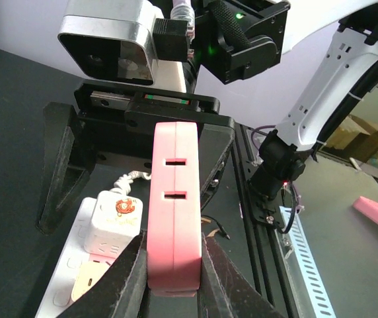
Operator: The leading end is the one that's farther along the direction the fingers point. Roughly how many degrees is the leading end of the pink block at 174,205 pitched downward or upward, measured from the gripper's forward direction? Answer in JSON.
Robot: {"direction": "up", "degrees": 33}
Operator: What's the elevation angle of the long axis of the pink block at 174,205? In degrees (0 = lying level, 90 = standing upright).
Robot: 19 deg
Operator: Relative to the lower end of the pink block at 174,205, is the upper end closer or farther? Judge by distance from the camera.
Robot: Farther
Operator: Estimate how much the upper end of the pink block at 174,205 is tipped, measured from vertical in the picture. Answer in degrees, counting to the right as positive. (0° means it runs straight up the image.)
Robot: 0
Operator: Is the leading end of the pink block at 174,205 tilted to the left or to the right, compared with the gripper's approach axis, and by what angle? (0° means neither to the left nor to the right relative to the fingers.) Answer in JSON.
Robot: {"direction": "none", "degrees": 0}
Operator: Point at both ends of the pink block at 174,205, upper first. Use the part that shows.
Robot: 174,122 and 174,296
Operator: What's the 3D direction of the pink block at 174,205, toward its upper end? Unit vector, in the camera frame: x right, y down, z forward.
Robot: [-0.03, -0.85, 0.53]
